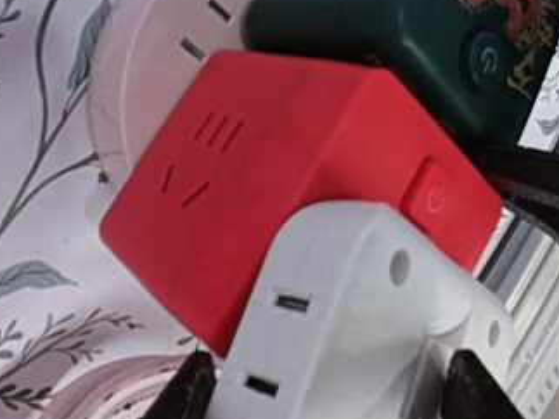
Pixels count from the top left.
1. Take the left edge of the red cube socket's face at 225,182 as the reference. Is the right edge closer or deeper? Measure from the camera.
closer
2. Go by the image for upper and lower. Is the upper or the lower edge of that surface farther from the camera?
upper
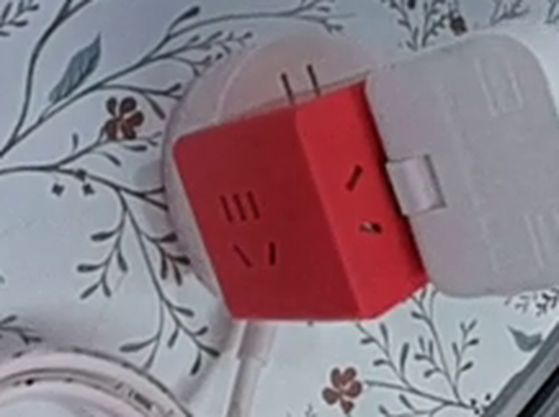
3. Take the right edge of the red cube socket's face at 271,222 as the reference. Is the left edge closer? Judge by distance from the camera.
no
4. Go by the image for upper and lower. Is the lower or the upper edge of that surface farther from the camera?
lower
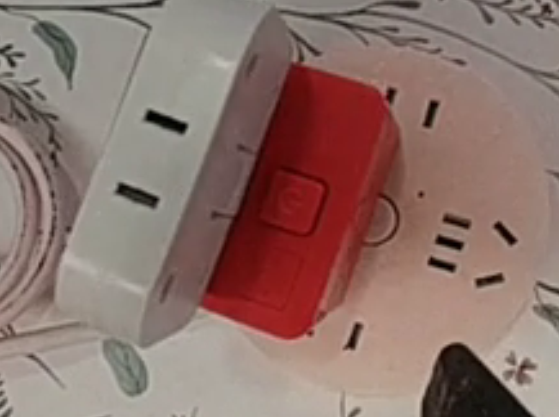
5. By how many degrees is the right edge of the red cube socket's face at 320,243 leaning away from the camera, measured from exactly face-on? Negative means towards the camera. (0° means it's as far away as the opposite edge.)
-4
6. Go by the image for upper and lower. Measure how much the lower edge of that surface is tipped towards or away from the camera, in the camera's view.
3° away
